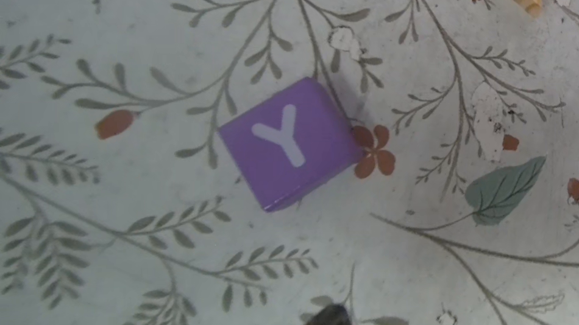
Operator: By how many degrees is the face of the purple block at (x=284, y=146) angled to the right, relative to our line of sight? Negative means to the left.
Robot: -22
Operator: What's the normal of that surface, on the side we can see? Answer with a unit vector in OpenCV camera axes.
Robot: x=-0.36, y=-0.03, z=-0.93
